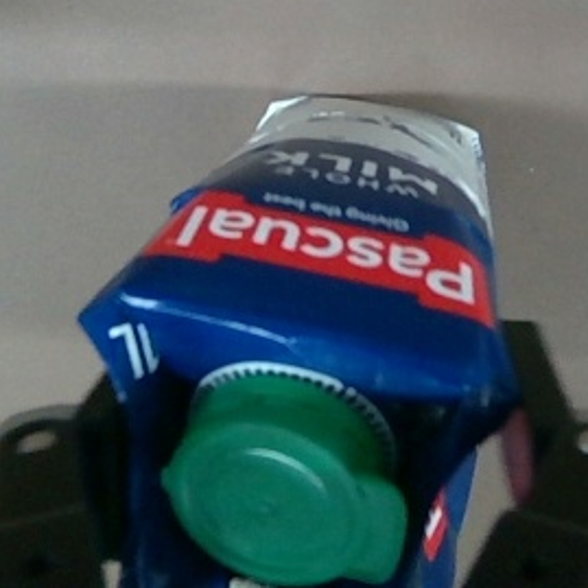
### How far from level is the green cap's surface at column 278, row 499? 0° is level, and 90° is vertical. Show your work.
Normal (right, down, forward): x=-0.27, y=0.52, z=-0.81
Up: x=-0.09, y=0.41, z=-0.91
Result: 13°

